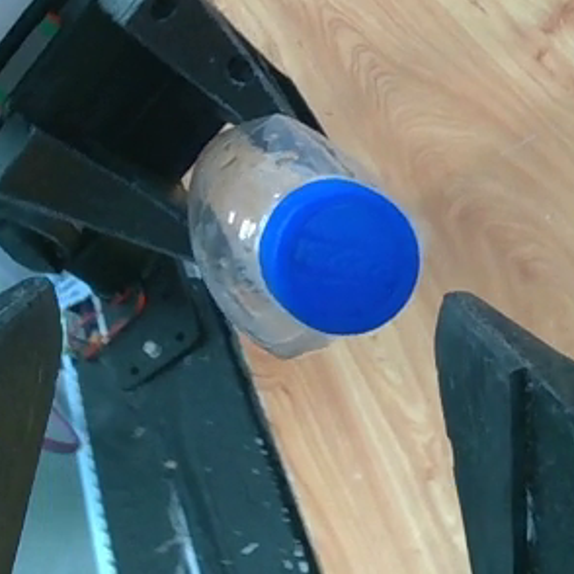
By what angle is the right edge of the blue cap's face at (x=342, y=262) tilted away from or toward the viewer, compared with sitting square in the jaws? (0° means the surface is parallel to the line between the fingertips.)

6° away from the viewer

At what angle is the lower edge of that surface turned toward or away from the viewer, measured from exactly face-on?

0°

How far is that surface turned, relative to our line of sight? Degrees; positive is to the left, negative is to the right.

-9

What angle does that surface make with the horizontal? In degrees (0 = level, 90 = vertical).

48°

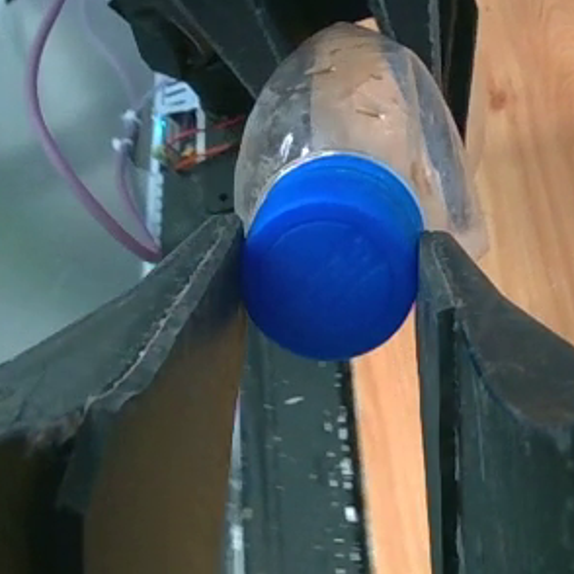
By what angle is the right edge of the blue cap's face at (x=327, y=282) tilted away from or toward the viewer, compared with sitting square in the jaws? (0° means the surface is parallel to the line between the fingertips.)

2° toward the viewer

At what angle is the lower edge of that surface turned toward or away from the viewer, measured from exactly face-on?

20° away from the viewer

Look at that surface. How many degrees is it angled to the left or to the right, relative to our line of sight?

6° to the left

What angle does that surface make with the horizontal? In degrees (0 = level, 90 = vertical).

49°

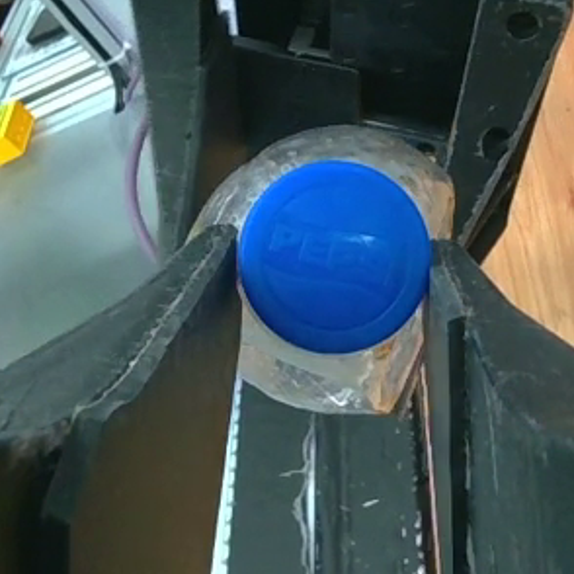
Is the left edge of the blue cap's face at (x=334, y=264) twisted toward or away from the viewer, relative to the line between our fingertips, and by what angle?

0°

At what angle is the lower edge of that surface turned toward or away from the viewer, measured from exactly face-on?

2° away from the viewer

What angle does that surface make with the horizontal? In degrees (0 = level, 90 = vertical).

46°

